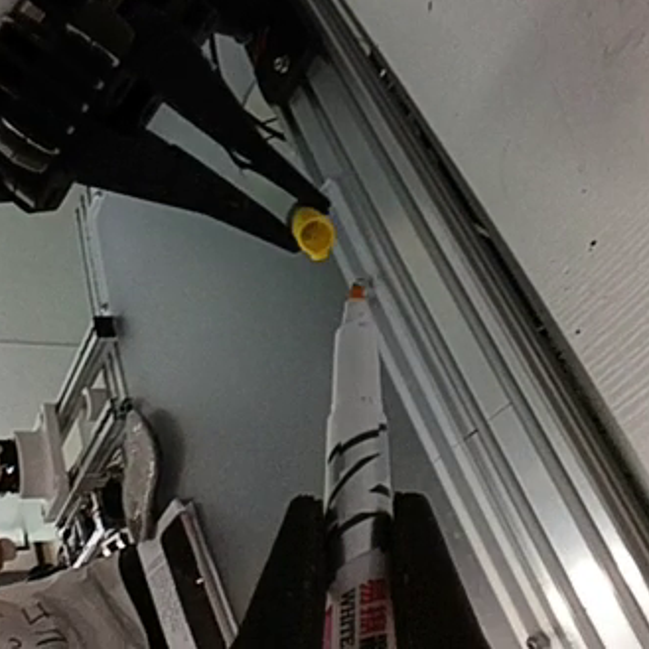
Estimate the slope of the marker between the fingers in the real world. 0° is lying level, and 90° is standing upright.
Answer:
31 degrees
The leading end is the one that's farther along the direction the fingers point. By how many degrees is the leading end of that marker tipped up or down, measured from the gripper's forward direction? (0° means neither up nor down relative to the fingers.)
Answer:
3 degrees down
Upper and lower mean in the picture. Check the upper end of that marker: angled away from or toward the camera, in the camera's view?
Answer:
Away
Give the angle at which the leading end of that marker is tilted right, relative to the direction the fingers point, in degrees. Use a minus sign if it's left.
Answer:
0
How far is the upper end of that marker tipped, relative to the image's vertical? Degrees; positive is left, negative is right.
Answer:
0
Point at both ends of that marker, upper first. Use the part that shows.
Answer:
(357, 285) and (359, 648)
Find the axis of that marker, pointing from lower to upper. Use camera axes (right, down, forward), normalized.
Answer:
[0.04, -0.59, 0.80]
